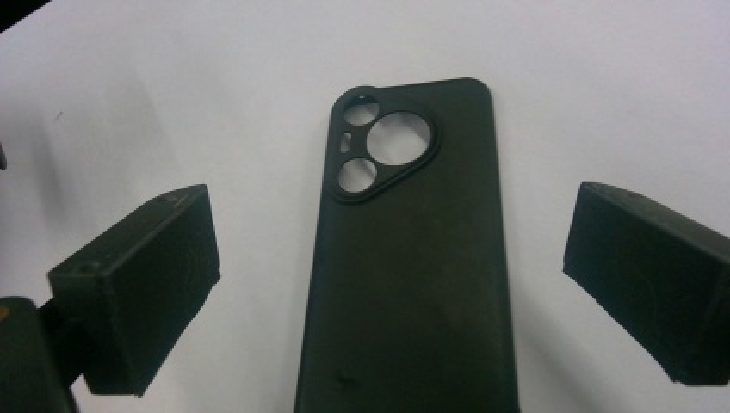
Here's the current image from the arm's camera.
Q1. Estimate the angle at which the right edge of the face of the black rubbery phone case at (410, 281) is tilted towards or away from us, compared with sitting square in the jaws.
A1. 14° towards.

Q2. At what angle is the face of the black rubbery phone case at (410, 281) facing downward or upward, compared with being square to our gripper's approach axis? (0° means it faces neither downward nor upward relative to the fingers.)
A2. 43° up.

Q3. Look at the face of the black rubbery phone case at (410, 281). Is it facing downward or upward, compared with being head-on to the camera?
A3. Up.

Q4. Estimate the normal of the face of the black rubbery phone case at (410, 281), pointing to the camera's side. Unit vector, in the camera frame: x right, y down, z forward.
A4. x=-0.23, y=-0.41, z=-0.88

